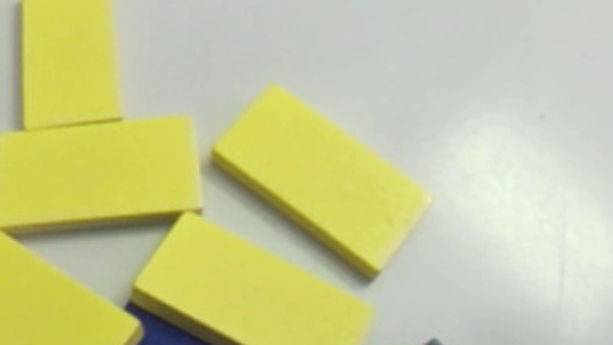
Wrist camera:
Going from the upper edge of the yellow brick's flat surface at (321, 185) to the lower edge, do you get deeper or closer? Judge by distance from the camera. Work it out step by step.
Normal (right, down, forward): x=0.15, y=-0.40, z=-0.90
Result: closer
